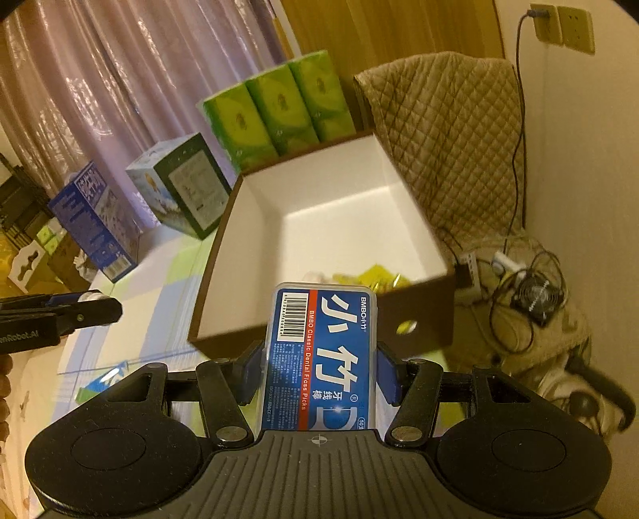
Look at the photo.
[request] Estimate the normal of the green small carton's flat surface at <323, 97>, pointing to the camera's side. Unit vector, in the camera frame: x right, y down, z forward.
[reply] [0.39, 0.51, -0.77]
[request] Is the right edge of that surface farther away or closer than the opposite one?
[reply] farther away
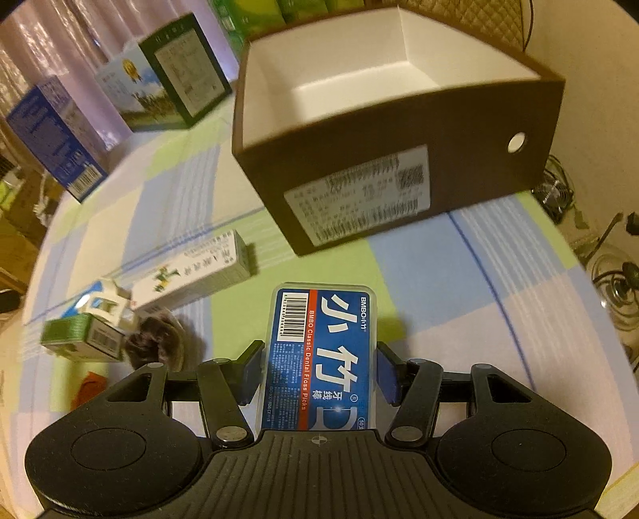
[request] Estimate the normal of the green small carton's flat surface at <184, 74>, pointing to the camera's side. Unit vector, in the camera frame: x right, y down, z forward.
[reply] [0.83, 0.33, -0.45]
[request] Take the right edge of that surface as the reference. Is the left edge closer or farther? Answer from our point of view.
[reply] closer
